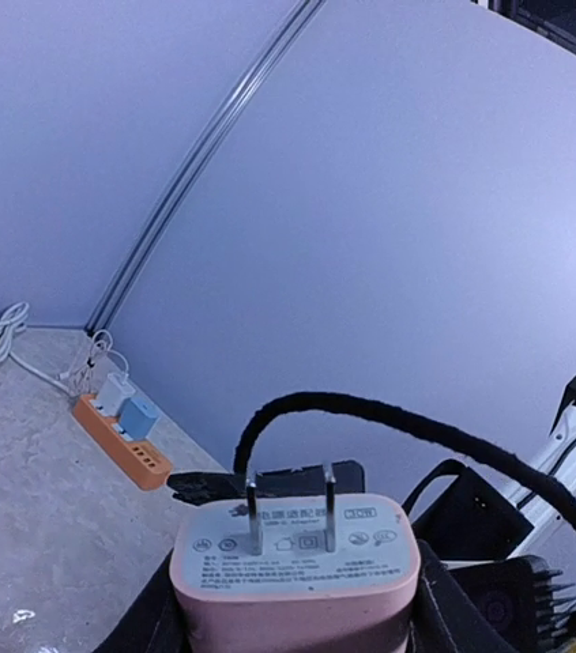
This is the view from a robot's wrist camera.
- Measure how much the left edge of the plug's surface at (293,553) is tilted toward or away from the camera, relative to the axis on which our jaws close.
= 0 deg
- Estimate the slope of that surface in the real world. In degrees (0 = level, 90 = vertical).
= 38 deg
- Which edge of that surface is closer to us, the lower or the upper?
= Lower
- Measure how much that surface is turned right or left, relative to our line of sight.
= 2 deg left
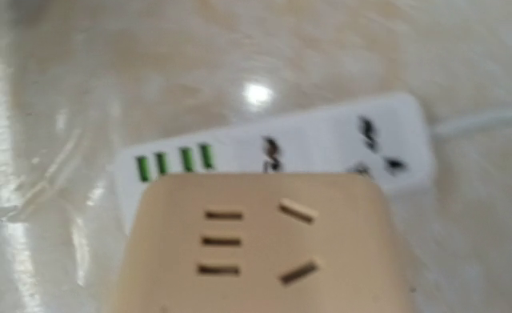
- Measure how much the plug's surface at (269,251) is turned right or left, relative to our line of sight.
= 2 deg right
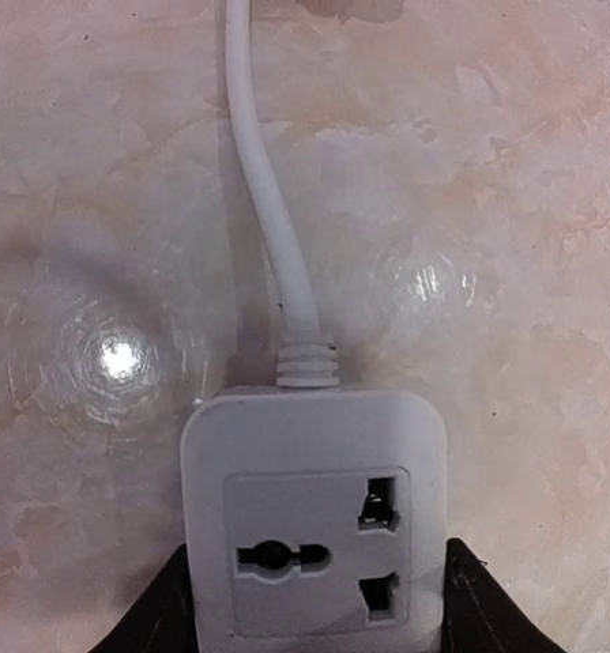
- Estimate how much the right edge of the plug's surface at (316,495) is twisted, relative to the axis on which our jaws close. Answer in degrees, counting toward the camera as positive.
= -5
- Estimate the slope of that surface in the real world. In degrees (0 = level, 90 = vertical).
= 9 deg
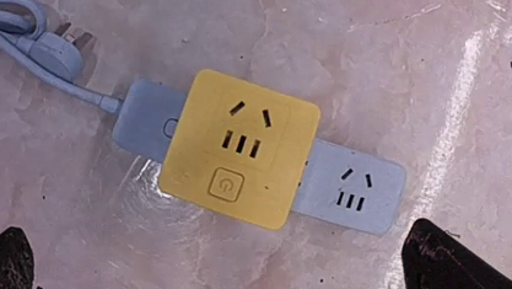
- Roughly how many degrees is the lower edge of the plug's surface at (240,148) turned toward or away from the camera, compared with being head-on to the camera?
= 4 deg toward
